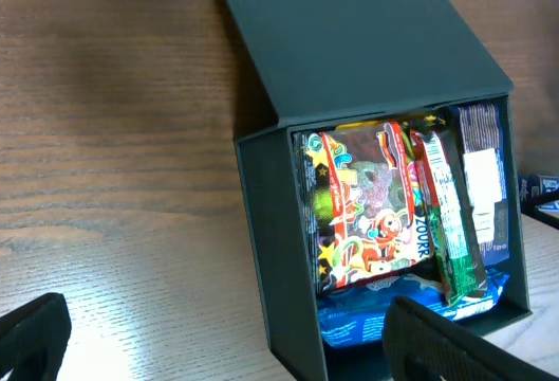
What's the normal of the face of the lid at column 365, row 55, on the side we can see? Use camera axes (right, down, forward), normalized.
(0.33, -0.42, -0.85)
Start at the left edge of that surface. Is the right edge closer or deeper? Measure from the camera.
deeper
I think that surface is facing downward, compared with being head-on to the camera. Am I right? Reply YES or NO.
NO
